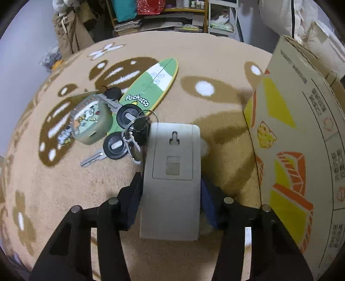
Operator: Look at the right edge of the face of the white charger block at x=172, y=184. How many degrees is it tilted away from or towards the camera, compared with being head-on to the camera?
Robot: Away by 2 deg
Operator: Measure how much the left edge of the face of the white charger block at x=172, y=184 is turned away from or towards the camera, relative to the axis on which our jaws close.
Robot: 0 deg
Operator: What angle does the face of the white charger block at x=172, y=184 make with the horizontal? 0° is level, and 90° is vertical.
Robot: 4 deg
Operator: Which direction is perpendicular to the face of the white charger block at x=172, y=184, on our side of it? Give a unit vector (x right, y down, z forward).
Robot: [0.03, -0.39, -0.92]
